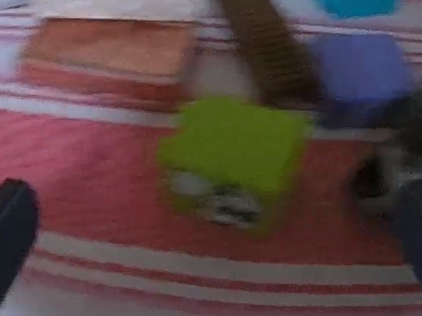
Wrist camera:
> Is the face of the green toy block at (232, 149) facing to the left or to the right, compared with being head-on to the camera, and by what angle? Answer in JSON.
{"direction": "right", "degrees": 2}
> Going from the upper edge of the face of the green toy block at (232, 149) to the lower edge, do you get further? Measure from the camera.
no
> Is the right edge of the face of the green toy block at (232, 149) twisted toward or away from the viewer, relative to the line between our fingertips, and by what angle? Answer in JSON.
{"direction": "none", "degrees": 0}
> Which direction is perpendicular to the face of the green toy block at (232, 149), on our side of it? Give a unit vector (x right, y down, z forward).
x=0.00, y=-0.49, z=-0.87
